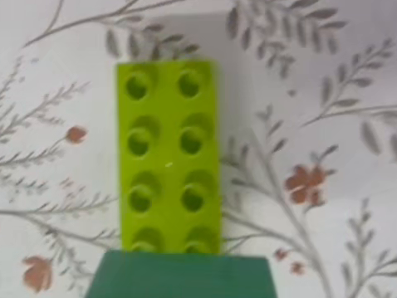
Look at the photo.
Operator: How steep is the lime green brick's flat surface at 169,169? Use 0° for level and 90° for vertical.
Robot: 3 degrees
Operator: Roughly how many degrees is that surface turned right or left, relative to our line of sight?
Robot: left by 6 degrees
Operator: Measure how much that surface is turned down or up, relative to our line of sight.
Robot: down by 4 degrees
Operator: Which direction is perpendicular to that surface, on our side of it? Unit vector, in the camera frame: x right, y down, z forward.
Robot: [-0.05, 0.03, -1.00]
